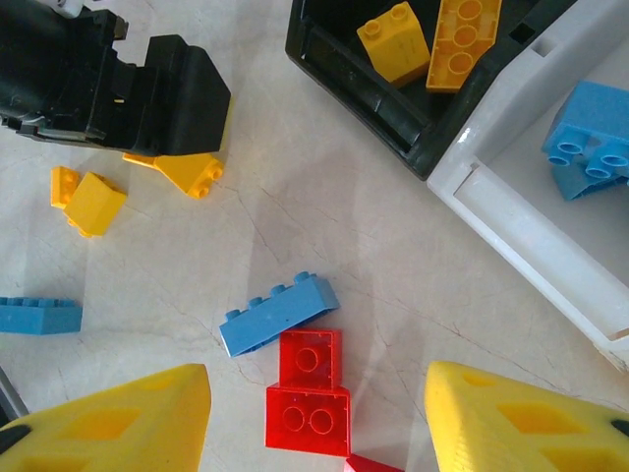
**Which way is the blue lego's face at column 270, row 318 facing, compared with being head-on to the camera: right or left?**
Left.

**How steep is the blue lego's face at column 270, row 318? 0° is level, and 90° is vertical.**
1 deg.

